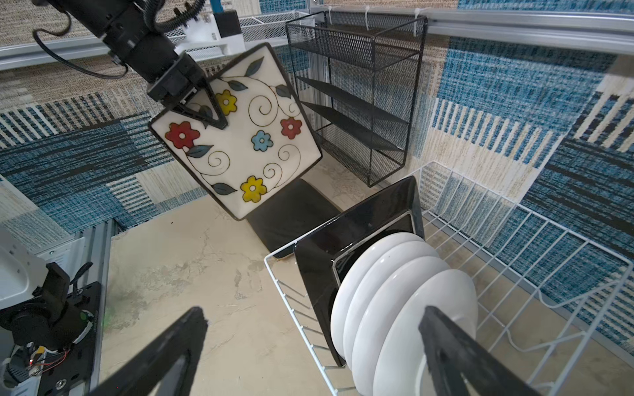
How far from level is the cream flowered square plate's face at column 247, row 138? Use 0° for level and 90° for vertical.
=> 82 degrees
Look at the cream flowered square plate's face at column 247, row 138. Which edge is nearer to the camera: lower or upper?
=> the upper edge
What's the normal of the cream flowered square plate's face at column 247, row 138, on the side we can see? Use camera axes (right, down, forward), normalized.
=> x=0.45, y=0.45, z=-0.77
